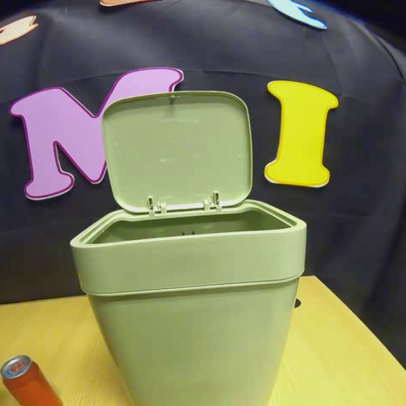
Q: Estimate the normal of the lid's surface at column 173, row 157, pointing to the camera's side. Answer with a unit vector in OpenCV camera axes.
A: [0.12, 0.15, -0.98]
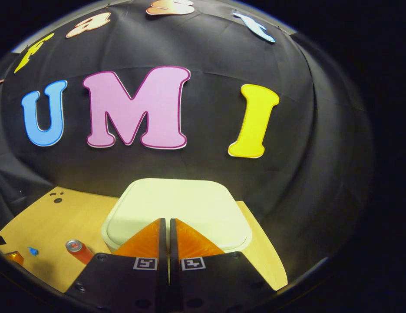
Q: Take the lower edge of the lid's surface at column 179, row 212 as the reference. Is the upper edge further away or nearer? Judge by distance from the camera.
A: Further away
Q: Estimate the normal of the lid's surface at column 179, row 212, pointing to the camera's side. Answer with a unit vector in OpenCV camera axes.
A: [0.10, -0.95, -0.28]
